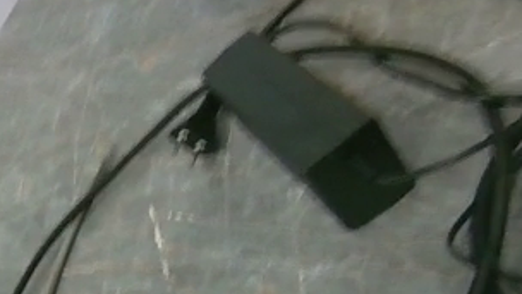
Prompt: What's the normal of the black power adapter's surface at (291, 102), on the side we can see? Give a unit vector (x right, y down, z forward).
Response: [-0.47, -0.52, -0.71]

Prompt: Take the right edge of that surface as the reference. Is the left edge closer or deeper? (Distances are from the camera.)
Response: Deeper

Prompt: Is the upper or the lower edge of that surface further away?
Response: The upper edge

